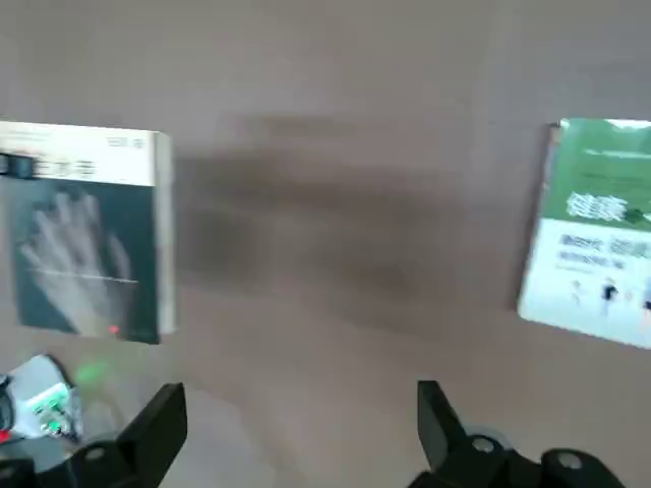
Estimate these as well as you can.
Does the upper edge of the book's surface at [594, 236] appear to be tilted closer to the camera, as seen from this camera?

Yep.

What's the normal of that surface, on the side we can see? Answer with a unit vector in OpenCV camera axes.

x=-0.43, y=0.19, z=-0.88

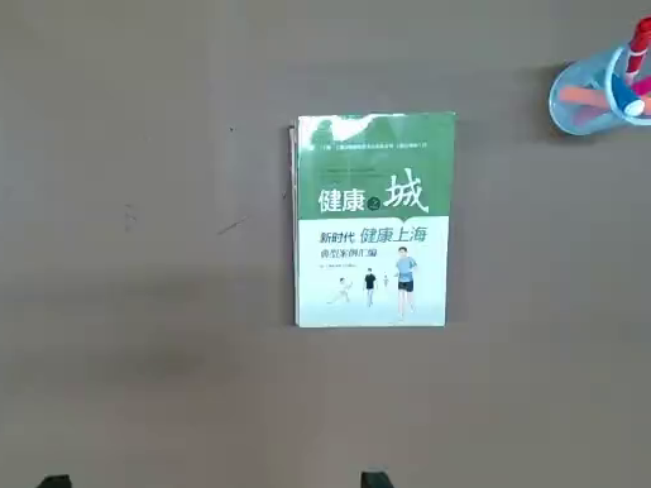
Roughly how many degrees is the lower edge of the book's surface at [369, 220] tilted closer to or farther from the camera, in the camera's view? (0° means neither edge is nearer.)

3° farther.

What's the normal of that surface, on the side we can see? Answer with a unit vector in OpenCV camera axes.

x=0.13, y=0.09, z=-0.99

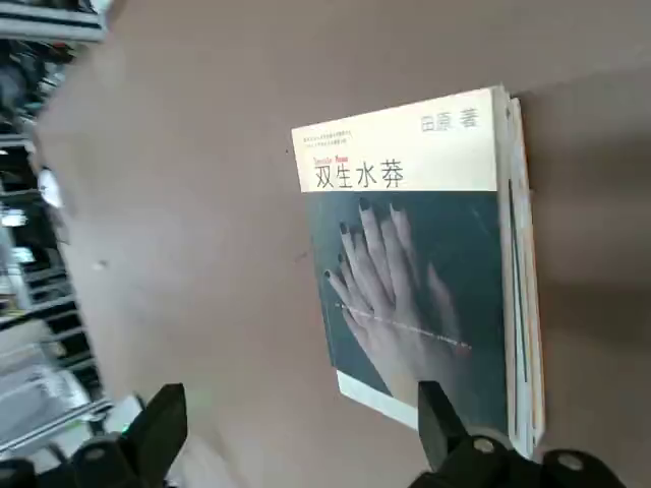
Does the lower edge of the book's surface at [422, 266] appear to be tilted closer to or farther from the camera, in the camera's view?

Farther.

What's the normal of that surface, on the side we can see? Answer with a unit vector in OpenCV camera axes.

x=-0.75, y=0.27, z=-0.60

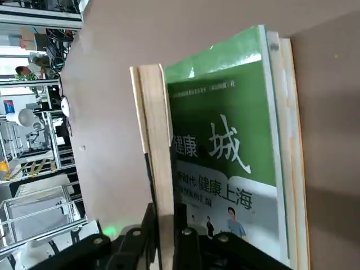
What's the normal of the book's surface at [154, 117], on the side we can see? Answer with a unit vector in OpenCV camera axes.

x=0.18, y=0.22, z=-0.96

